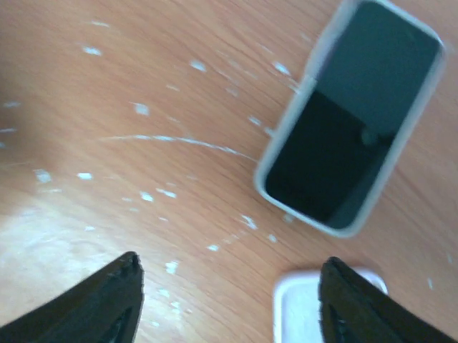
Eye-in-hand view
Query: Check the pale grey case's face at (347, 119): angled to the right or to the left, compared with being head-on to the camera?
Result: to the right
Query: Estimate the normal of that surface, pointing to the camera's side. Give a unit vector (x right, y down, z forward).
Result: [0.07, 0.02, -1.00]
